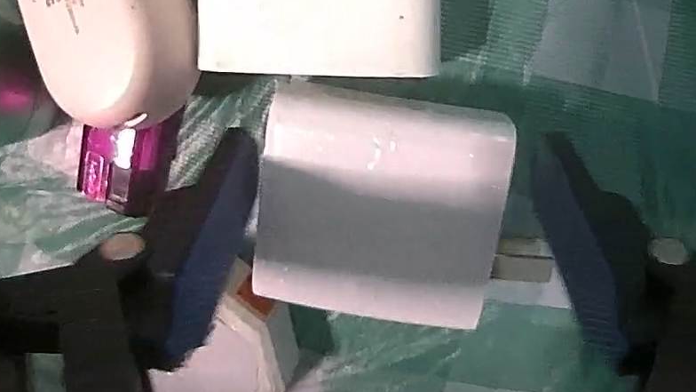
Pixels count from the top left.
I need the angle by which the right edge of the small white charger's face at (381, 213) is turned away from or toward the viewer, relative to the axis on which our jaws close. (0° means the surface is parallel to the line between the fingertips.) toward by 3 degrees
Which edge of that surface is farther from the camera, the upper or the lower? lower
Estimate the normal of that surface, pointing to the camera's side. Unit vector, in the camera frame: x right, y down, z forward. (-0.13, 0.32, -0.94)
